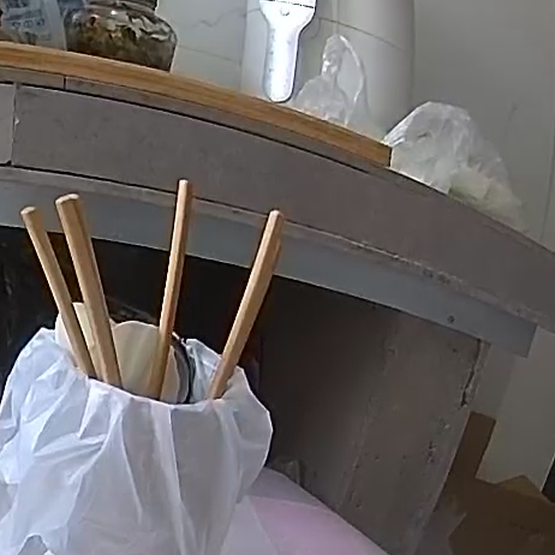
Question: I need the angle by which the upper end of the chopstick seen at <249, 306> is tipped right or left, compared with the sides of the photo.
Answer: right by 20 deg

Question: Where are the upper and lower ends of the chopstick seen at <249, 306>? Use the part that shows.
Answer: <281, 211> and <213, 401>

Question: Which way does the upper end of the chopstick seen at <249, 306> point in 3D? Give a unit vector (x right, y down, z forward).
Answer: [0.38, -0.92, 0.03]

